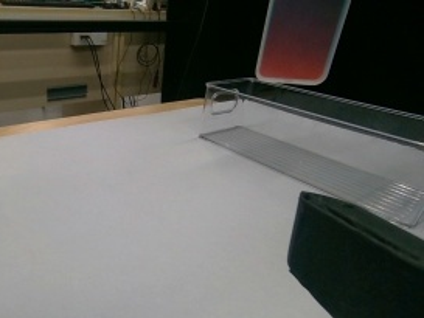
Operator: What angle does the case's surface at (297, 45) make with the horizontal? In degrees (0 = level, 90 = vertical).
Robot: 85°
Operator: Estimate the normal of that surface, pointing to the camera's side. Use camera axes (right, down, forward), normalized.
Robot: (-0.09, 0.29, -0.95)
